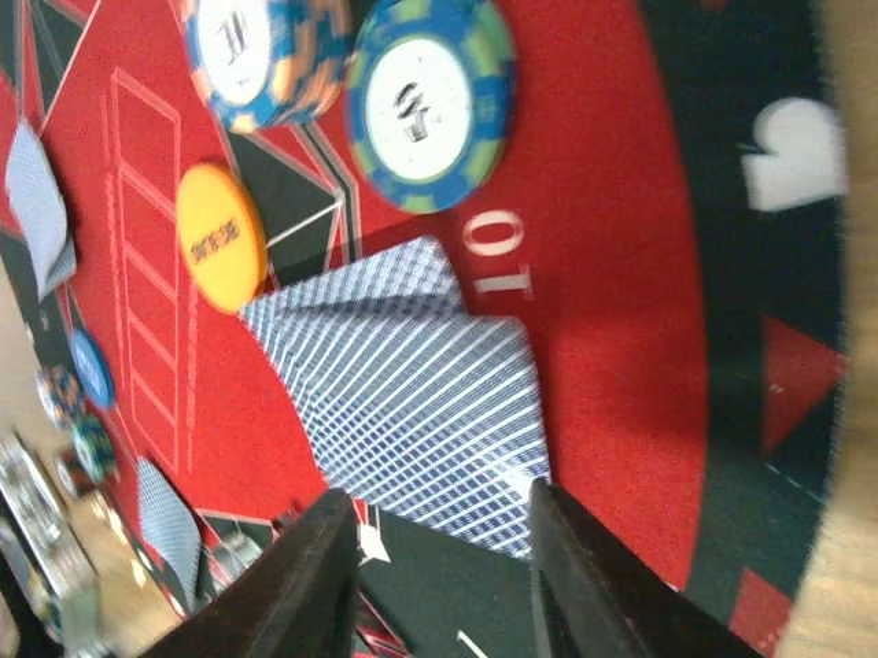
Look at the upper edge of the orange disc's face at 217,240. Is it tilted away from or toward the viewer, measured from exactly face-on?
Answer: Toward.
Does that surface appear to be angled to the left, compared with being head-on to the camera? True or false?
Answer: True.
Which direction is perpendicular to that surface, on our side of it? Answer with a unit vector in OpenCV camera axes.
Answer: (-0.62, 0.29, -0.73)
